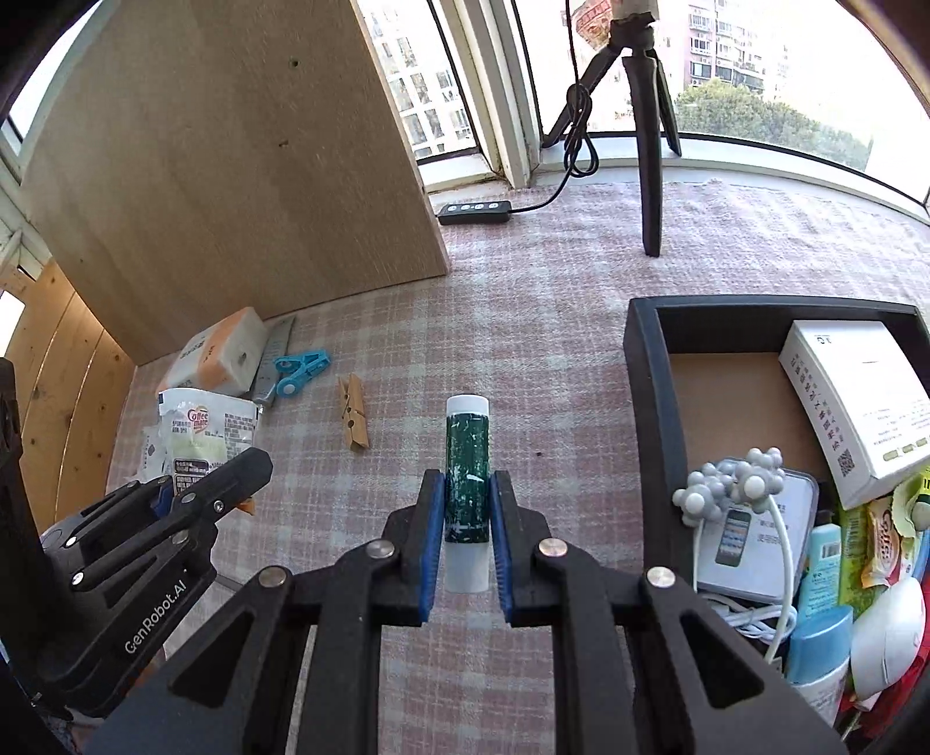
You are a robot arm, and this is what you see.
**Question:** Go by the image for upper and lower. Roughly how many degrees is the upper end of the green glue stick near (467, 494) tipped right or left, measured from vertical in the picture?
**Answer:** 0°

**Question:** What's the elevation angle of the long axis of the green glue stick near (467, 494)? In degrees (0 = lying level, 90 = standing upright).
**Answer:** 5°

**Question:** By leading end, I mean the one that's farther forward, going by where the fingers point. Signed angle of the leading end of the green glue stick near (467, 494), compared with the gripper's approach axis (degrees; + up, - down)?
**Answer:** 54

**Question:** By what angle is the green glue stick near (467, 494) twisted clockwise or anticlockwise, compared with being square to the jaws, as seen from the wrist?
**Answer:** 0°

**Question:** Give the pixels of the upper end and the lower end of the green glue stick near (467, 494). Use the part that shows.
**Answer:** (466, 394) and (467, 593)

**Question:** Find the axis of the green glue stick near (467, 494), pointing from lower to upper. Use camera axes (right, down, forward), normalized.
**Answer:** x=0.00, y=-0.92, z=0.39

